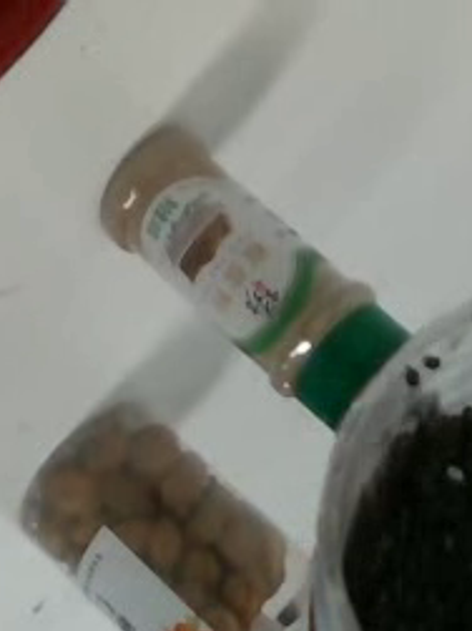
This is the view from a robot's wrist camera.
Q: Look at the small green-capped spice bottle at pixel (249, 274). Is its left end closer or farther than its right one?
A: farther
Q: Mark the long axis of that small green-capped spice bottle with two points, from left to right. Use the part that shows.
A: (121, 160) and (372, 383)
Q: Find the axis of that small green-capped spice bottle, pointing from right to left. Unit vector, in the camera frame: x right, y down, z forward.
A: x=-0.69, y=-0.61, z=0.39
